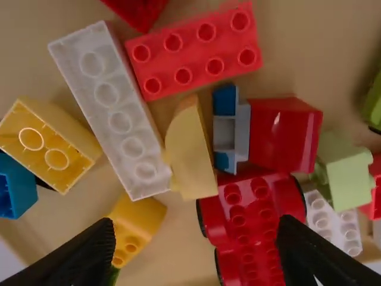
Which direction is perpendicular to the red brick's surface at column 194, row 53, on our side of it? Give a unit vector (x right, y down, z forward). x=-0.06, y=0.34, z=-0.94
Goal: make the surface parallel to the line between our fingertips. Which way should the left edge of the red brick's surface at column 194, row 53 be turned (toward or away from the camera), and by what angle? Turn it toward the camera by 2 degrees
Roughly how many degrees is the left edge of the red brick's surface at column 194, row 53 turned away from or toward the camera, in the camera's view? Away by 3 degrees
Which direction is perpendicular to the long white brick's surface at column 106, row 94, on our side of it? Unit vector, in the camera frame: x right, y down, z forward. x=-0.07, y=0.39, z=-0.92
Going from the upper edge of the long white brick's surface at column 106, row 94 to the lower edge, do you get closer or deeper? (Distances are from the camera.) Deeper
